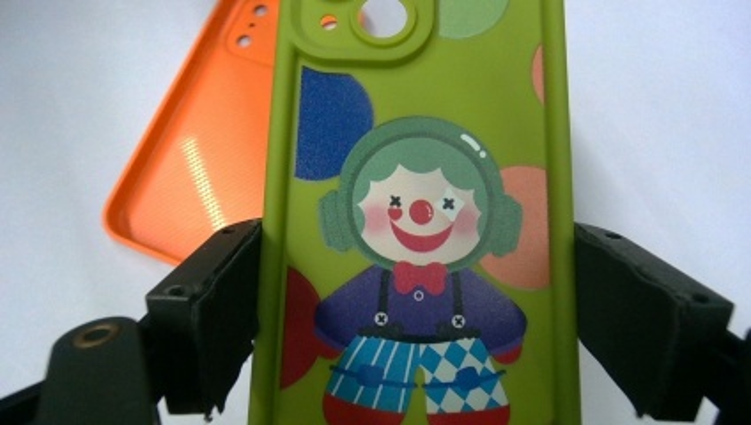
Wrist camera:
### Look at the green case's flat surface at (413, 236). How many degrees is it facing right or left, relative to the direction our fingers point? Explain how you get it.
Normal (right, down, forward): [-0.01, -0.16, -0.99]
Fingers: [-0.01, -0.31, 0.95]
Result: Left by 1 degree.

